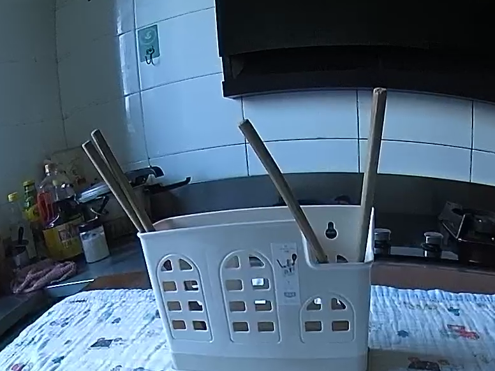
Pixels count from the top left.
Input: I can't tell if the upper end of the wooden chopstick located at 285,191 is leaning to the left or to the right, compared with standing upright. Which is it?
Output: Left
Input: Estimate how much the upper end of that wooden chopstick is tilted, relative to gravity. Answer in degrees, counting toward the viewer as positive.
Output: 25
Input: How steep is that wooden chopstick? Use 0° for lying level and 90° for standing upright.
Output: 58°
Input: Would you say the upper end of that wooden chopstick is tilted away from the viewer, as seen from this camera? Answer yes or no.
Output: No
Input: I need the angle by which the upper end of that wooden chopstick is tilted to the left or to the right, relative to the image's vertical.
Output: 30° left
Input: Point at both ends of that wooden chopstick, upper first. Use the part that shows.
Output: 242,121 and 325,263
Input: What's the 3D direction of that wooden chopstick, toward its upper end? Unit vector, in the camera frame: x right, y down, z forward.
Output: x=-0.48, y=-0.76, z=-0.43
